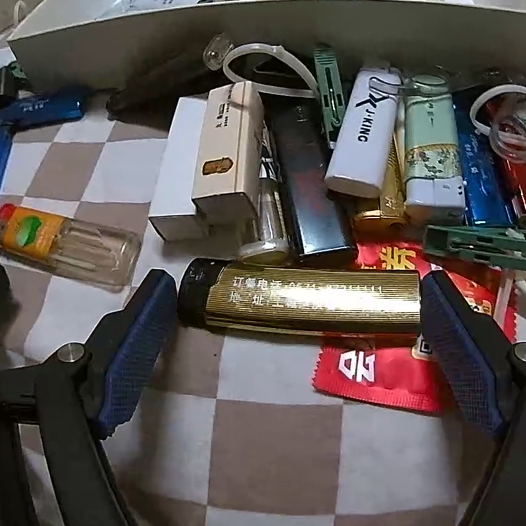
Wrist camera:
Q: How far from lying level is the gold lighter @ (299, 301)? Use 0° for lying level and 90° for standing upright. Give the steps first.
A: Ends: right (419, 304); left (178, 290)
Axis, left to right (right, down, forward): (0.98, 0.06, -0.19)
Up: (-0.12, -0.40, -0.91)
Result: 1 degree.
